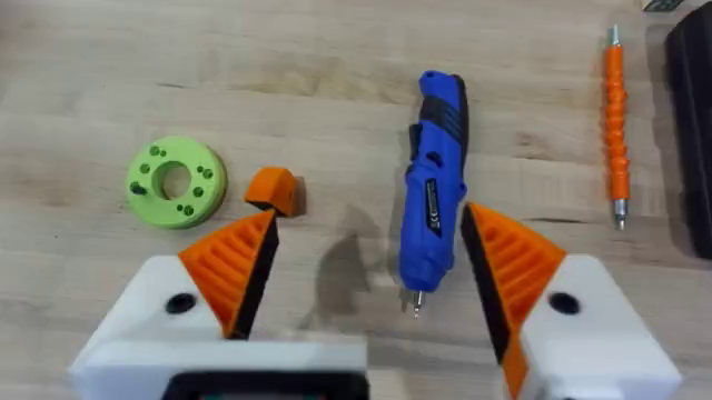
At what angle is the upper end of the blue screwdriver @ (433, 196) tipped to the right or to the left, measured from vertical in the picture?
To the right by 7 degrees.
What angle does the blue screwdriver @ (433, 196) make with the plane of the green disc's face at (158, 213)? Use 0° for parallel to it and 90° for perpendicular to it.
3 degrees.
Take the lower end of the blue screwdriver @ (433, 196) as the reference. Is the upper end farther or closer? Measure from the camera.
Farther.
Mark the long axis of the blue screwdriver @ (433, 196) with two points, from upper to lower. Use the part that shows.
(449, 72) and (418, 318)
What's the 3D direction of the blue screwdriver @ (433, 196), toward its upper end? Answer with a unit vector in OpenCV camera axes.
(0.17, -0.96, 0.22)
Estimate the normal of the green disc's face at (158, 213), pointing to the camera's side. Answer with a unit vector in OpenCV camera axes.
(-0.03, -0.19, -0.98)
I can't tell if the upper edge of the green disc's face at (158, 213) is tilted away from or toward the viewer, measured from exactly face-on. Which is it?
Away from the viewer.
